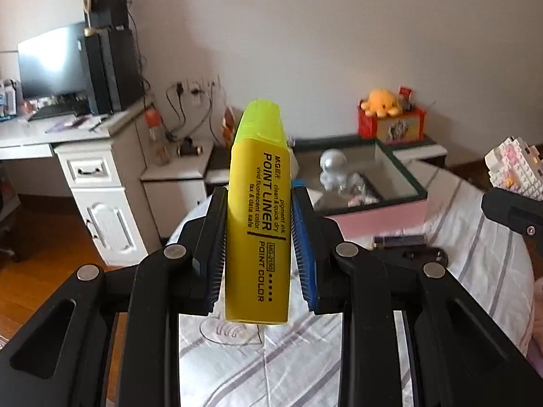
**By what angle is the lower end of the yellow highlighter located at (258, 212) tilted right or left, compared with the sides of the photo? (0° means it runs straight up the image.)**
left by 1°

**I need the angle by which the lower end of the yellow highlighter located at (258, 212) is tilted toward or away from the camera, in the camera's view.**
toward the camera by 17°

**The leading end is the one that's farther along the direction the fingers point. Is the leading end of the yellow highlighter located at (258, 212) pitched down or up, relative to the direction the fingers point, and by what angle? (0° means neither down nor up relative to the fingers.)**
up by 42°

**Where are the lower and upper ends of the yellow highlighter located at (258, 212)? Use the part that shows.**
(257, 323) and (259, 99)

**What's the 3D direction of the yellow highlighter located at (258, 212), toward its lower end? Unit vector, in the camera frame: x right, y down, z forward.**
x=0.01, y=0.96, z=-0.29

